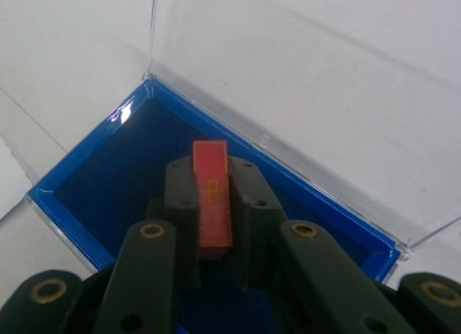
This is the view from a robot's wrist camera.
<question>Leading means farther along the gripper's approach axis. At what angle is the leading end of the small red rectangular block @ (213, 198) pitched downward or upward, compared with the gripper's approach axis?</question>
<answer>upward by 48°</answer>
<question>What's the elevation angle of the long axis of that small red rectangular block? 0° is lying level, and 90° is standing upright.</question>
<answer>1°</answer>
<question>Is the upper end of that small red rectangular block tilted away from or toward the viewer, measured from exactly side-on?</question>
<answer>away from the viewer</answer>
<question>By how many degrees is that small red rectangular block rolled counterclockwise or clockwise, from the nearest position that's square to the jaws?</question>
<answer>counterclockwise by 2°</answer>
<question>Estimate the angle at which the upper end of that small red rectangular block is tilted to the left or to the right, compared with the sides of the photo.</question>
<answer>to the left by 4°</answer>
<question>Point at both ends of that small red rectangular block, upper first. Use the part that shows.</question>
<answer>(209, 140) and (216, 259)</answer>
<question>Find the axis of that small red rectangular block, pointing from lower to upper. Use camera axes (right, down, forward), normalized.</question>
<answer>(-0.09, -0.91, 0.40)</answer>
